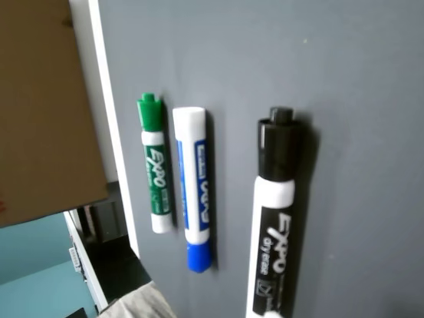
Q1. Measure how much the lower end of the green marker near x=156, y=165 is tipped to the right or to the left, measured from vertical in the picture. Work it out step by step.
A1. Ends: lower x=164, y=232; upper x=148, y=93
Result: Right by 7 degrees

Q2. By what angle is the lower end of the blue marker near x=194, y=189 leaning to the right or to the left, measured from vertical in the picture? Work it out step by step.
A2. Ends: lower x=199, y=272; upper x=189, y=107
Result: Right by 3 degrees

